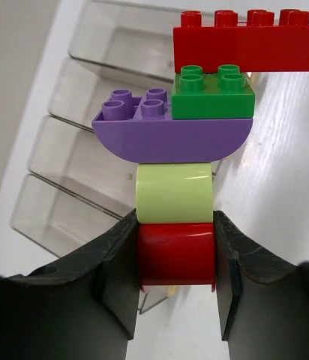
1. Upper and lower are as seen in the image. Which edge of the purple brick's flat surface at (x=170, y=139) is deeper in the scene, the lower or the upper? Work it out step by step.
Normal (right, down, forward): (-0.11, 0.53, -0.84)
Result: Lower
